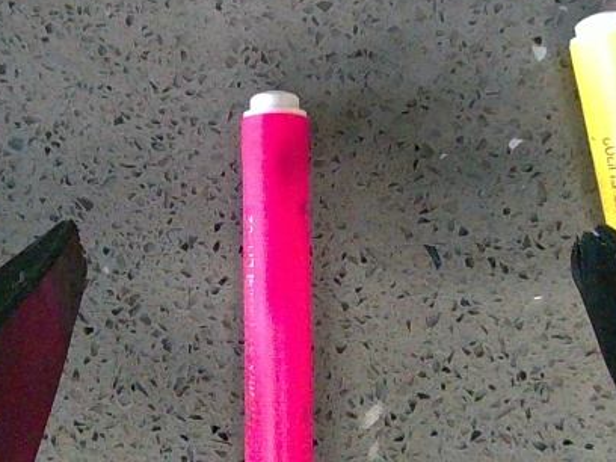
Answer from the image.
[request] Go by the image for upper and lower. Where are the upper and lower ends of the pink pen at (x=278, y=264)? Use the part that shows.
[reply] (x=275, y=92) and (x=281, y=461)
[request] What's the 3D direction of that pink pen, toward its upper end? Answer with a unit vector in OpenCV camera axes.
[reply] (-0.01, -1.00, -0.08)
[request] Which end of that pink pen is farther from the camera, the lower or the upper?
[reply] Lower
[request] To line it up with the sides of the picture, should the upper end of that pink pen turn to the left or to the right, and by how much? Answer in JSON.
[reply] {"turn": "right", "degrees": 1}
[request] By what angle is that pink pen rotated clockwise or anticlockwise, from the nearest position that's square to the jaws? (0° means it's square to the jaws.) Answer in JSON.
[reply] {"direction": "anticlockwise", "degrees": 2}
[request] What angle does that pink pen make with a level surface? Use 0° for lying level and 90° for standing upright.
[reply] 2 degrees
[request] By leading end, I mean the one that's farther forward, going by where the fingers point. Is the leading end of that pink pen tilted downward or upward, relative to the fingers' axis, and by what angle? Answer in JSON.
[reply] {"direction": "up", "degrees": 53}
